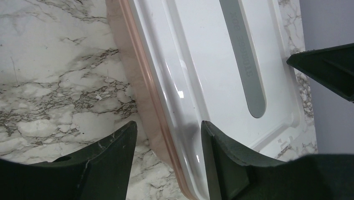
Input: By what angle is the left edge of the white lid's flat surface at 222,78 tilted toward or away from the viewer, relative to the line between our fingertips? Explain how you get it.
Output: Normal (right, down, forward): [0.50, -0.06, -0.86]
Line between the fingertips: [1.00, 0.00, 0.00]
Result: toward by 30 degrees
